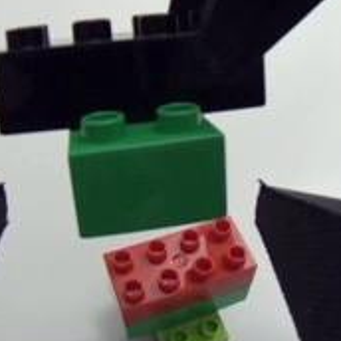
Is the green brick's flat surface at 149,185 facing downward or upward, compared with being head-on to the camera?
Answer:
down
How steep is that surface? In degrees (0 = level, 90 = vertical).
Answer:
62 degrees
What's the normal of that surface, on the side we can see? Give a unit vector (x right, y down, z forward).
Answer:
[0.16, 0.35, -0.92]
